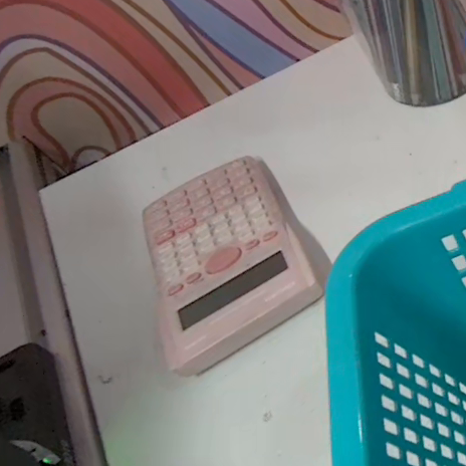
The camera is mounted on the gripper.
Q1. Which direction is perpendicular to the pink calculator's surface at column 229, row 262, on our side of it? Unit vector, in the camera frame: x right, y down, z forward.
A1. (-0.52, -0.60, -0.61)

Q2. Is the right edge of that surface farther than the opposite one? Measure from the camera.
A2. No

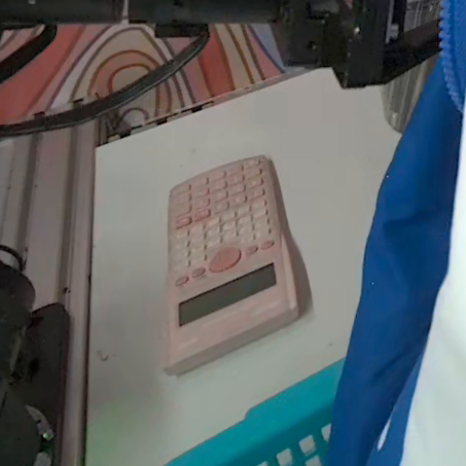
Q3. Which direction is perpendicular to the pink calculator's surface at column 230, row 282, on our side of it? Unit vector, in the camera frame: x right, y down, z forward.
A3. (-0.31, -0.62, -0.72)

